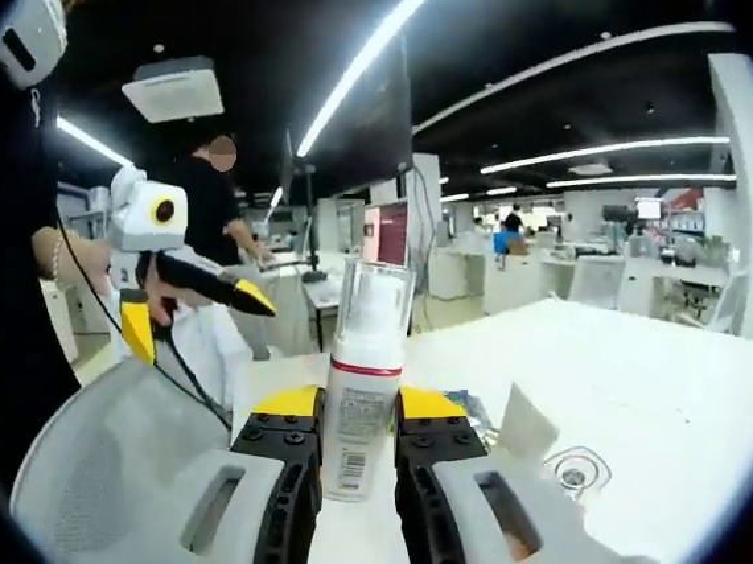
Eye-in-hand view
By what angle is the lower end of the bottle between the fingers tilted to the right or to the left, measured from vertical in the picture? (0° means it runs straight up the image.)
9° to the left
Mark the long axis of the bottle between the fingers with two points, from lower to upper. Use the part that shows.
(343,502) and (380,261)
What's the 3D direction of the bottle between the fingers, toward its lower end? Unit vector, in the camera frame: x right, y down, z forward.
x=-0.13, y=0.99, z=0.06
